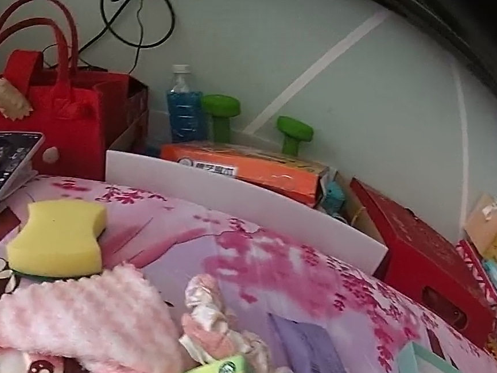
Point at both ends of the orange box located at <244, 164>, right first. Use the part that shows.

<324, 190> and <162, 148>

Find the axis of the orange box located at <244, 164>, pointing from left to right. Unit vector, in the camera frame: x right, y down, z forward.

[0.92, 0.22, -0.32]

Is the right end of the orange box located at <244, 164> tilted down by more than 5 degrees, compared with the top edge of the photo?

yes

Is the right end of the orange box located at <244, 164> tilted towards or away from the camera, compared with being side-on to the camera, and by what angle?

towards by 21 degrees

